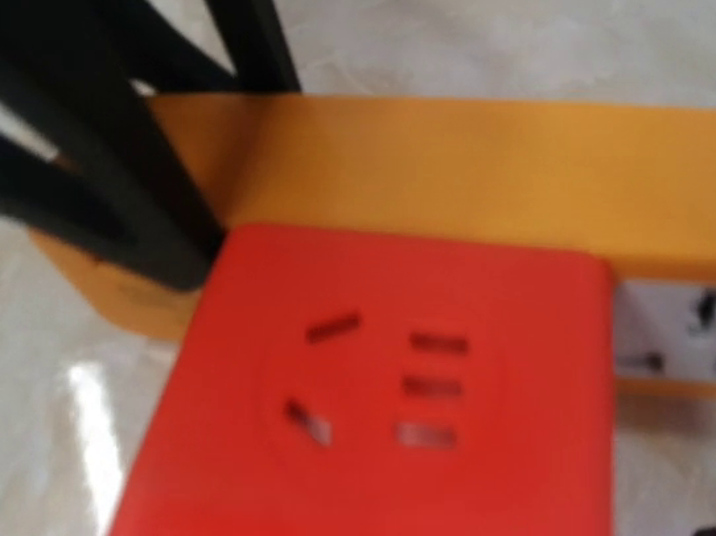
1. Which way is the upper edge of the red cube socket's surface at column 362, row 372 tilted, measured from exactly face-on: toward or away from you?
Away
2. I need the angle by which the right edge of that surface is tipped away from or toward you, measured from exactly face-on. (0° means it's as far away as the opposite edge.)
Toward by 8°
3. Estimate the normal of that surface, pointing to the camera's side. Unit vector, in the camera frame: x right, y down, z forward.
(-0.12, -0.62, -0.77)
